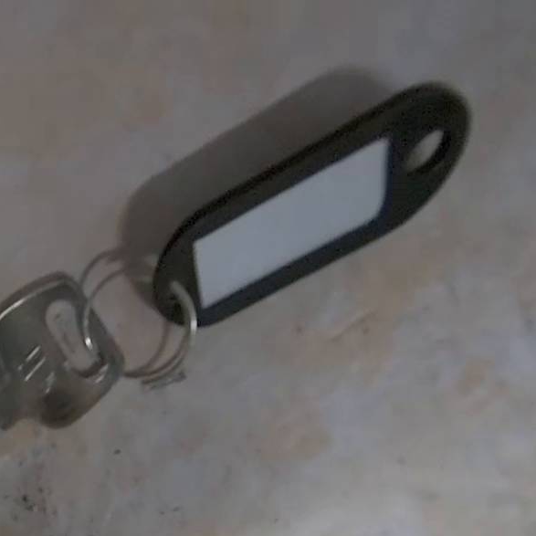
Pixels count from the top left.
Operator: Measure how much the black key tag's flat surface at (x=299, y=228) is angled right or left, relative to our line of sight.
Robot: 28 deg right
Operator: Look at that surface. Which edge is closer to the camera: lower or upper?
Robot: upper
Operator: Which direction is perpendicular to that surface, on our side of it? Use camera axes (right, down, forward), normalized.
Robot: [0.43, 0.18, -0.88]
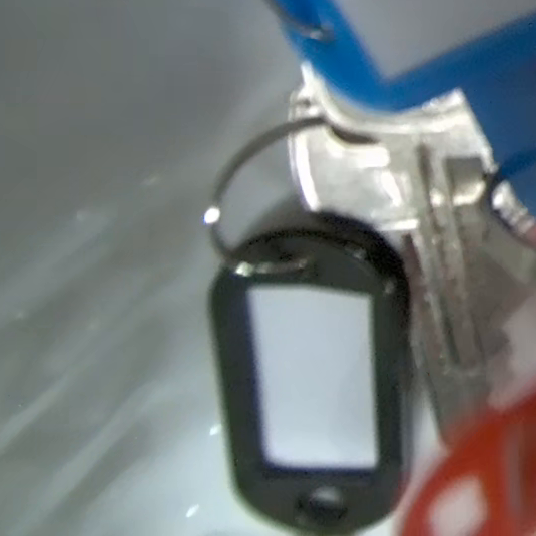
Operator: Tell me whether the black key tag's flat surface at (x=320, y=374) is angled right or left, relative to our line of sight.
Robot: left
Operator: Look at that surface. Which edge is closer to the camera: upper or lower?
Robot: upper
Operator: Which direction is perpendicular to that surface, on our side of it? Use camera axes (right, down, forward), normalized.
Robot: [-0.44, 0.57, -0.69]
